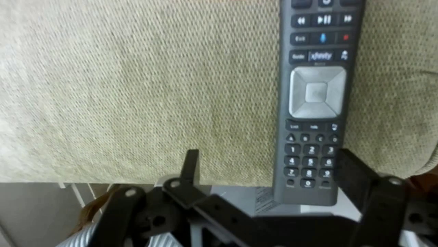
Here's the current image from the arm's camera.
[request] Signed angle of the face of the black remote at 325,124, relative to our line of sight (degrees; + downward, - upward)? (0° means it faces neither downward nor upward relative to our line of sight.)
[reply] 21
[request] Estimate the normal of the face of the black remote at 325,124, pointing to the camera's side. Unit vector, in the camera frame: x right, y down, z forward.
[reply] x=-0.19, y=0.35, z=-0.92
